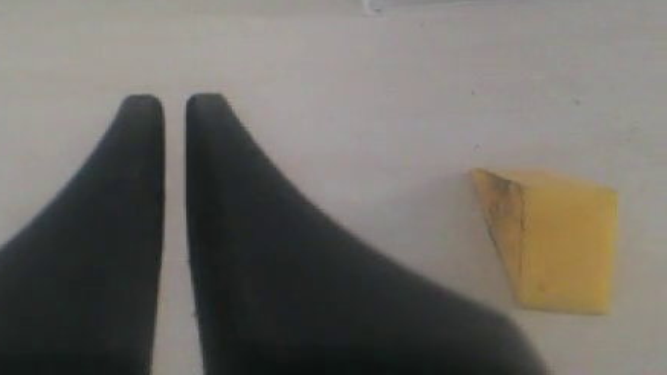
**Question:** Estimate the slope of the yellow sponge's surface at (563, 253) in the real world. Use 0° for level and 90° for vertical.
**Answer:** 67°

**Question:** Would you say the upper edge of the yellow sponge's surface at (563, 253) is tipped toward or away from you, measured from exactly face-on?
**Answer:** toward

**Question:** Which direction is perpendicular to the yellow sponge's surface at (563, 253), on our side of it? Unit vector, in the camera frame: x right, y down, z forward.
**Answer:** x=-0.01, y=0.41, z=-0.91

